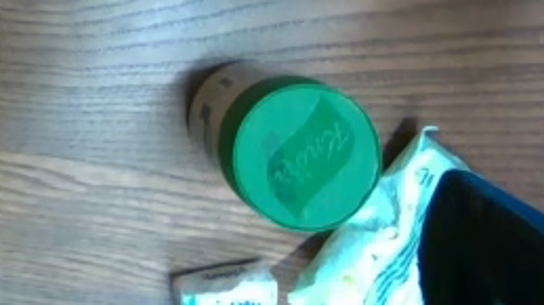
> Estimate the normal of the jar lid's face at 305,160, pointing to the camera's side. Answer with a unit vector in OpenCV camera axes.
[0.31, 0.23, -0.92]
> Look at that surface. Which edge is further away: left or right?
right
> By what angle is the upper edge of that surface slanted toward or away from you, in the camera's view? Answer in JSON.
{"direction": "toward", "degrees": 15}
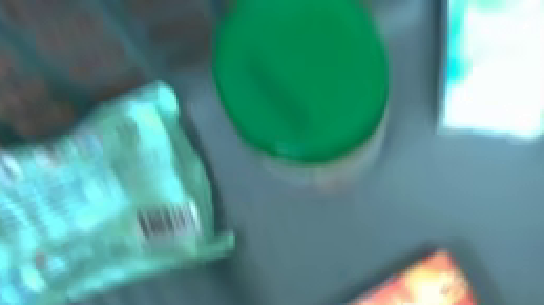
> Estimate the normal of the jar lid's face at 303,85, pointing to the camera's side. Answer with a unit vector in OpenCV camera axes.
[-0.17, -0.06, -0.98]
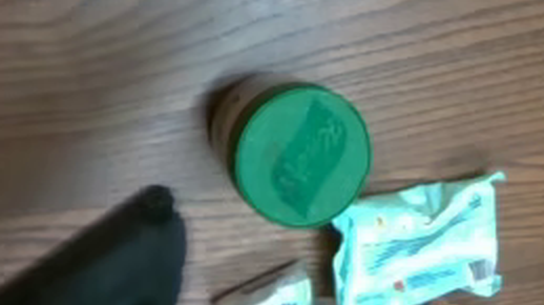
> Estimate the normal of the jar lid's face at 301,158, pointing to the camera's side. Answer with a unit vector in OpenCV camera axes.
[0.21, 0.17, -0.96]
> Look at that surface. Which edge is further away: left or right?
right
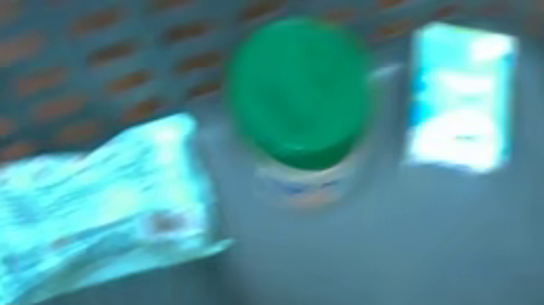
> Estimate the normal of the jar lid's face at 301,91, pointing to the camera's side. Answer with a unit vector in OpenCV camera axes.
[-0.10, -0.25, -0.96]
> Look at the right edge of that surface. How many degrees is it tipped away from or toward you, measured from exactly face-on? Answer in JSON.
{"direction": "toward", "degrees": 4}
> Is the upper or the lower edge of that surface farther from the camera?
upper
